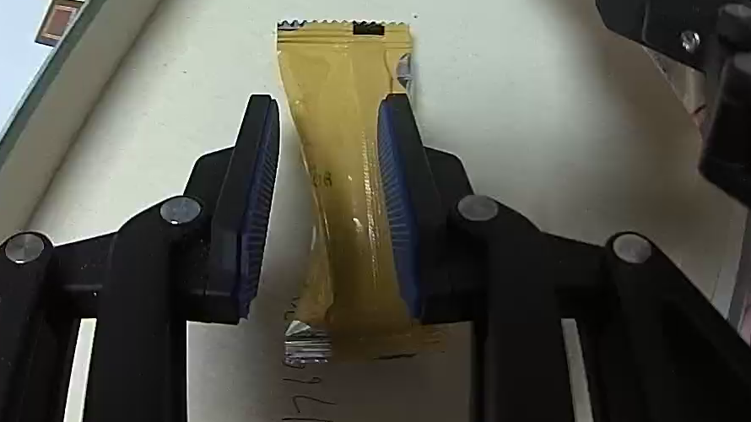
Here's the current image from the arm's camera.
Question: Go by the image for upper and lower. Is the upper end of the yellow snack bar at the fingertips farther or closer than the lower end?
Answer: farther

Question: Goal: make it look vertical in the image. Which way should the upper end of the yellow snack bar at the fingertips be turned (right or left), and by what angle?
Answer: turn it right by 3 degrees

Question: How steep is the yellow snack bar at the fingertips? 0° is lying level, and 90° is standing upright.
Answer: 6 degrees

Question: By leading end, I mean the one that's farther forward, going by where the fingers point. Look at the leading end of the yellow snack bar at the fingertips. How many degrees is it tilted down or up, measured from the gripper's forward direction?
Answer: up by 38 degrees

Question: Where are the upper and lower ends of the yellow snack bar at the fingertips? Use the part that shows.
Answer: (338, 18) and (354, 361)

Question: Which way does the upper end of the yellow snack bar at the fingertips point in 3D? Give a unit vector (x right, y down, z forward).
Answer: x=-0.07, y=-0.98, z=0.20

